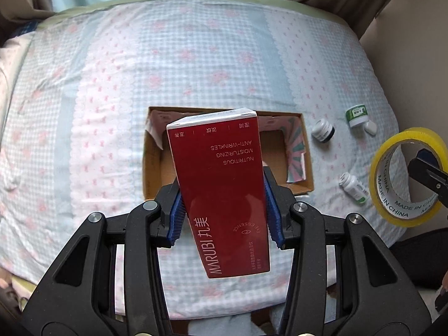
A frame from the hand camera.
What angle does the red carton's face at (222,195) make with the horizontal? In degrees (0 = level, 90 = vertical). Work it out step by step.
Normal (right, down, forward): [0.01, 0.35, -0.94]
Up: [0.15, -0.09, -0.98]
Result: 27°.
